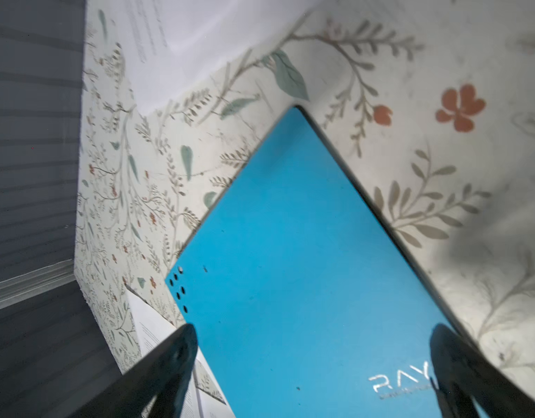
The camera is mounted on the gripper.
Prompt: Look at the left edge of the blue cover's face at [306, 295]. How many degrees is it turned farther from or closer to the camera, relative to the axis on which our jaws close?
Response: Farther from the camera by 30°

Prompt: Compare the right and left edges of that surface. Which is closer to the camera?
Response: The right edge

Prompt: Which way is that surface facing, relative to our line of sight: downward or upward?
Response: Downward

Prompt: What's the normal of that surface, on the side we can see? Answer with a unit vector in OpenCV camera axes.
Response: (-0.64, 0.22, -0.73)

